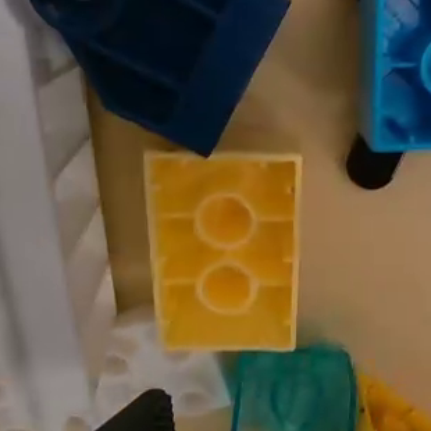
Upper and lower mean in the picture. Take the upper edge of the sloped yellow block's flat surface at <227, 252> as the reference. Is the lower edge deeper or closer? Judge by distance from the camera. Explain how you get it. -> Normal (right, down, forward): (-0.08, 0.41, -0.91)
Result: deeper
